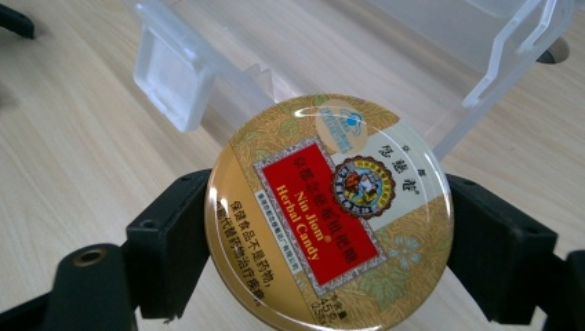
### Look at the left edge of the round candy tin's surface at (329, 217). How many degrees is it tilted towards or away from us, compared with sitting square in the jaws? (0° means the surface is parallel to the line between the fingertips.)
2° away from us

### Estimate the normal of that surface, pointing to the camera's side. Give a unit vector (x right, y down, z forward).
(-0.02, -0.28, -0.96)

